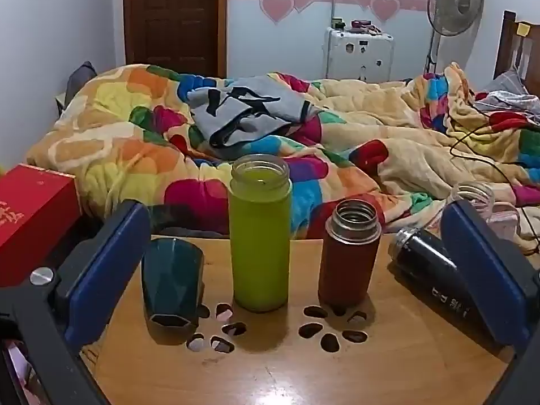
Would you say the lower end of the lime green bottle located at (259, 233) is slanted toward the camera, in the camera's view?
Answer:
No.
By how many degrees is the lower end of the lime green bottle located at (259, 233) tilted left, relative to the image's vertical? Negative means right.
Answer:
2
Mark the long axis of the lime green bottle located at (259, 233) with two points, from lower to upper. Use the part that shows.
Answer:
(258, 312) and (262, 155)
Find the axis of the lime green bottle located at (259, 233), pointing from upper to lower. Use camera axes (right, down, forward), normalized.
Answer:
x=-0.04, y=0.86, z=0.51
